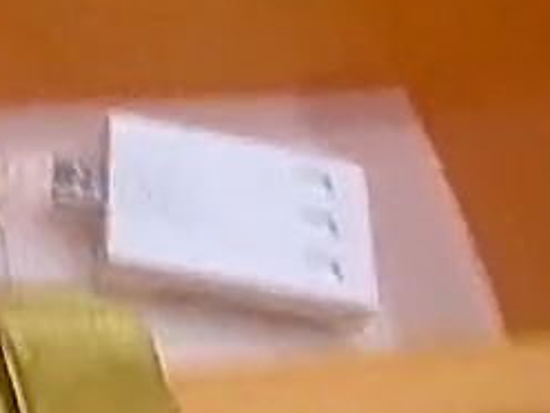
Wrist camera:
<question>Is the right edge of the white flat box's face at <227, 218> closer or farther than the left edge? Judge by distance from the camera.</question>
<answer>Farther.</answer>
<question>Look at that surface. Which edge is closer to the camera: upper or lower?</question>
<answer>Lower.</answer>
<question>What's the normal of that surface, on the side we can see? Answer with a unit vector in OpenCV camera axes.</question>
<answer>(0.33, -0.58, -0.75)</answer>
